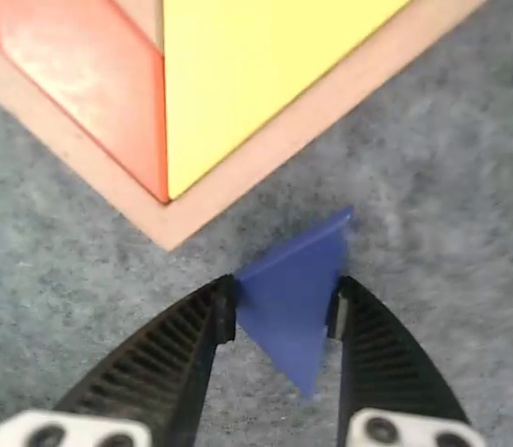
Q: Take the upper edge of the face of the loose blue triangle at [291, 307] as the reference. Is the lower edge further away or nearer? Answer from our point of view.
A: Further away
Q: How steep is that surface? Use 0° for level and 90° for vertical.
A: 2 degrees
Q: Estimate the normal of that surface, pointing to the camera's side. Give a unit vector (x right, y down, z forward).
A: (-0.04, 0.49, -0.87)
